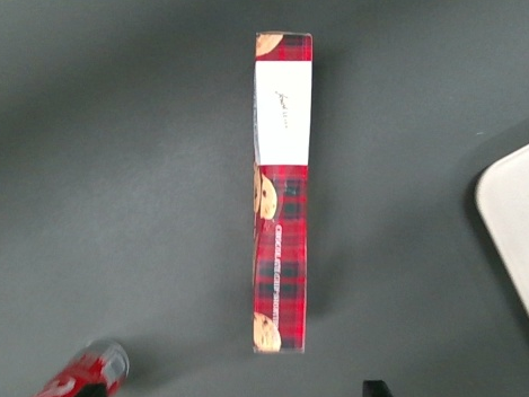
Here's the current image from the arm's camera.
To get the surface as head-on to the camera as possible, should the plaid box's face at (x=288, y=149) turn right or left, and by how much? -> Turn it 4° left
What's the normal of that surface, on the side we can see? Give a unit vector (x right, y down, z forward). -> (0.02, 0.00, -1.00)
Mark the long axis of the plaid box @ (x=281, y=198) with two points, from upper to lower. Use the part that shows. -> (x=286, y=33) and (x=278, y=352)
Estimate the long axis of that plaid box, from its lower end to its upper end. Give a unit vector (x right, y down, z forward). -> (0.02, -1.00, -0.01)
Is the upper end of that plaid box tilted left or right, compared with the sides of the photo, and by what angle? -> 1° right
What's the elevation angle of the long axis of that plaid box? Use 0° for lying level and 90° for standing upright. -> 1°
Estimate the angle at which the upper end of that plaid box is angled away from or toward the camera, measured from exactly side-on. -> 0°
